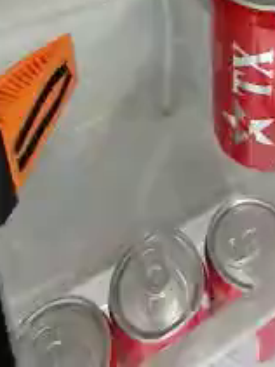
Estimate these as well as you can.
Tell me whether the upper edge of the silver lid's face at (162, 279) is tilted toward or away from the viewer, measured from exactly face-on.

Away.

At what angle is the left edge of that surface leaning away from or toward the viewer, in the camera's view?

Away by 4 degrees.

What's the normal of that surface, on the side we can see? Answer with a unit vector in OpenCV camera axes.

[-0.09, -0.55, -0.83]

